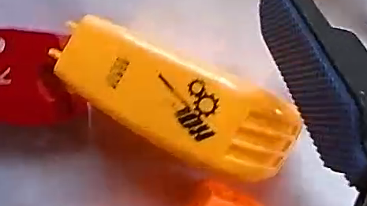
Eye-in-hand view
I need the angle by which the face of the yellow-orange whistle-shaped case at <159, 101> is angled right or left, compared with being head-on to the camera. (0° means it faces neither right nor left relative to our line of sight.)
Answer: Left by 11 degrees
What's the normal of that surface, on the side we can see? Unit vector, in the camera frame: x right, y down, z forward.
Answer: (-0.15, 0.06, -0.99)
